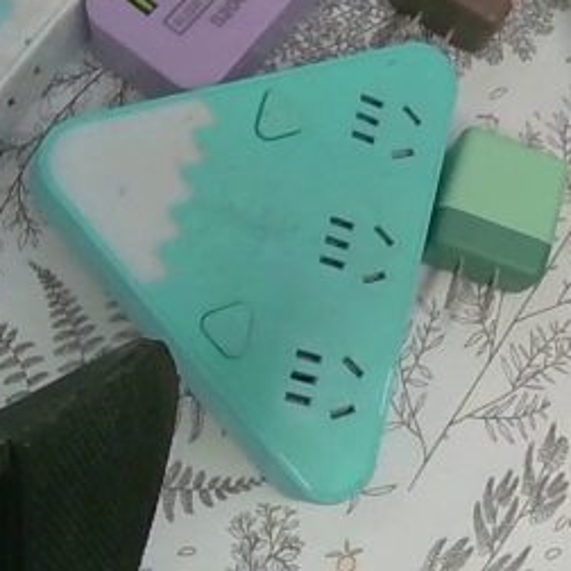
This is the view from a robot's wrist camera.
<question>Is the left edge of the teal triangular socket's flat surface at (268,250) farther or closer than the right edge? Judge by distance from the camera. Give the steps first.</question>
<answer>Normal (right, down, forward): [0.28, -0.13, -0.95]
Result: Closer</answer>
